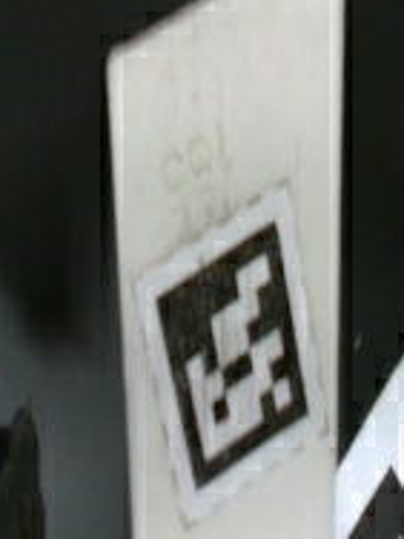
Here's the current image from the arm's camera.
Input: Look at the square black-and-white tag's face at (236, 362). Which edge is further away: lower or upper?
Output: the lower edge
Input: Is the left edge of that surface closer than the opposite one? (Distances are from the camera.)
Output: yep
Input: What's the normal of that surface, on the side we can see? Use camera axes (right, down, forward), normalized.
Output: (0.16, 0.31, -0.94)
